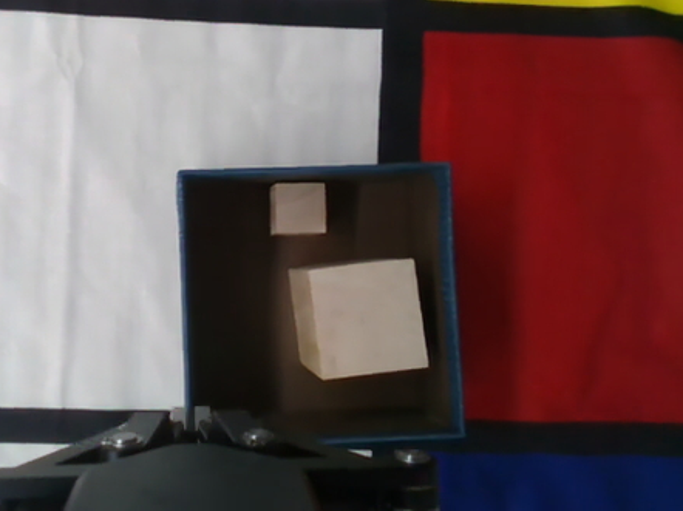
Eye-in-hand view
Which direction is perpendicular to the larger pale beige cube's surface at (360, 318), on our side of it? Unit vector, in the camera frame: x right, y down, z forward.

[0.23, -0.02, -0.97]

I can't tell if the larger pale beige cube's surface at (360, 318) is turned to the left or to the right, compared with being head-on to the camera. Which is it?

To the right

